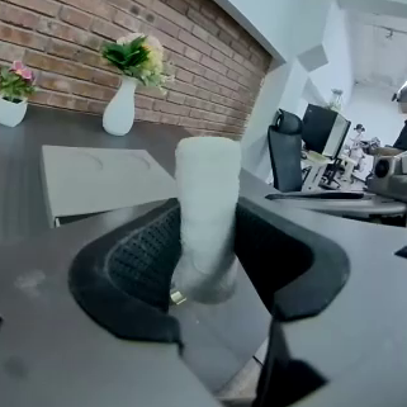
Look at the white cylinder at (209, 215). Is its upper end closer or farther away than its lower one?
closer
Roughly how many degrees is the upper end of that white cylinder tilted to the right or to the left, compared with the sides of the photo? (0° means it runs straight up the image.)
0°
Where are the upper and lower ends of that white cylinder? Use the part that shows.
(209, 137) and (208, 302)
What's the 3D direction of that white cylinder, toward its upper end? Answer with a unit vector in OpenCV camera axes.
(0.00, -0.93, -0.36)
